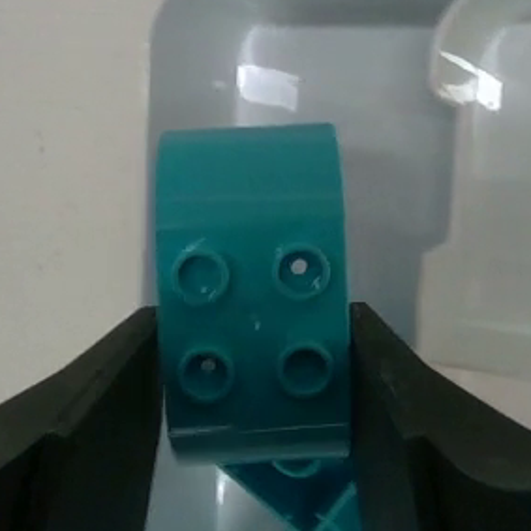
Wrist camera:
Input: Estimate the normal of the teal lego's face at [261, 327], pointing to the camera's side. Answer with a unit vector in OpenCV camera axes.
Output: (-0.01, 0.11, -0.99)
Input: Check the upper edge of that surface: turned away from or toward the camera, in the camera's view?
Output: Toward the camera
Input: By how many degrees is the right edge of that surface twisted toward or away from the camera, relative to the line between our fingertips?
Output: Away from the camera by 1 degree
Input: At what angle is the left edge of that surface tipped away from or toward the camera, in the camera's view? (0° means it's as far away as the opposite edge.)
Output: Away from the camera by 1 degree
